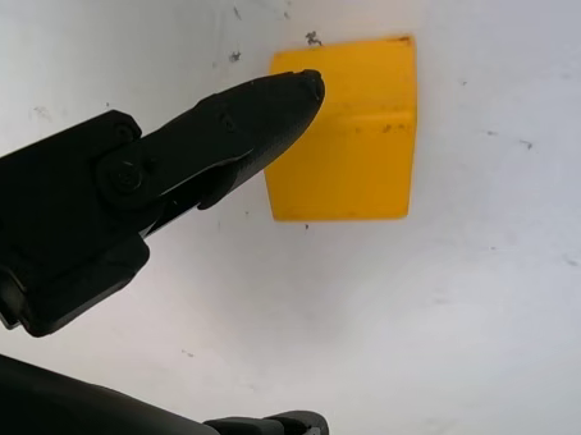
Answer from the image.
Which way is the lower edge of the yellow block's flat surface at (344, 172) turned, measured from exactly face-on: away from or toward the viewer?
away from the viewer

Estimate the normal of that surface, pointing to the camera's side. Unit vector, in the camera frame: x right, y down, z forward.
x=-0.10, y=0.69, z=-0.71

